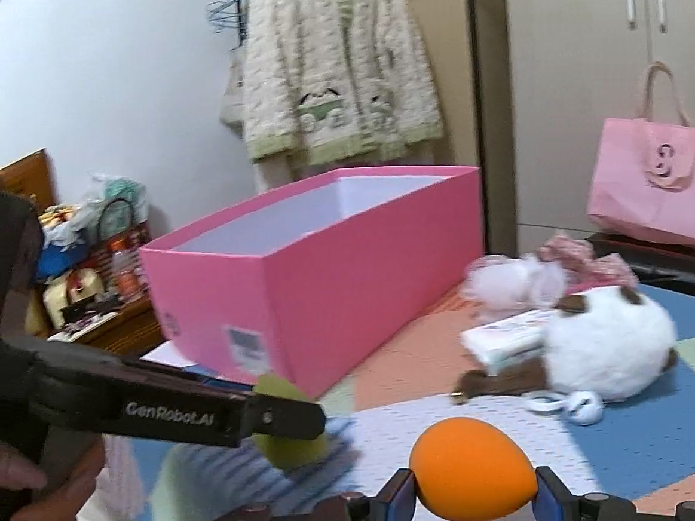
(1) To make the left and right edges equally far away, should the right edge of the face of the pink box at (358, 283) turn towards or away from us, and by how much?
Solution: turn it towards us by 49 degrees
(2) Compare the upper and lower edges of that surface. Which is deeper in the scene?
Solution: lower
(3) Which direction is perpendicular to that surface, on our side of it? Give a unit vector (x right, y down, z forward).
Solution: (0.74, 0.09, -0.67)
